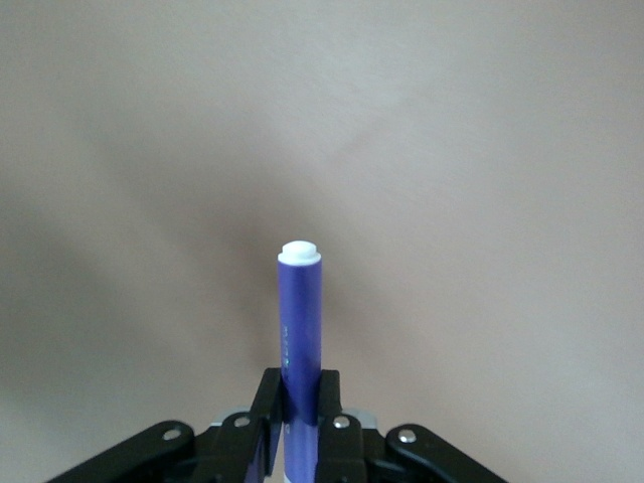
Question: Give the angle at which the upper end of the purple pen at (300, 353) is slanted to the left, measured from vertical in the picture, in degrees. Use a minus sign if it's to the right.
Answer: 0

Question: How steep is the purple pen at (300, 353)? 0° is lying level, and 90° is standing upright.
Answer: 1°

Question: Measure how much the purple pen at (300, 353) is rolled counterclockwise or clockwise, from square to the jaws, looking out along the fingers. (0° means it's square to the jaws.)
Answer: clockwise by 2°

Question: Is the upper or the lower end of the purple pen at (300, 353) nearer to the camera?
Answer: the upper end

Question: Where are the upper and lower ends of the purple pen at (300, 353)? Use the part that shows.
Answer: (299, 241) and (301, 482)

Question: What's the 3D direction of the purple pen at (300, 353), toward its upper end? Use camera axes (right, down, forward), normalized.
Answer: (0.01, -0.98, -0.21)

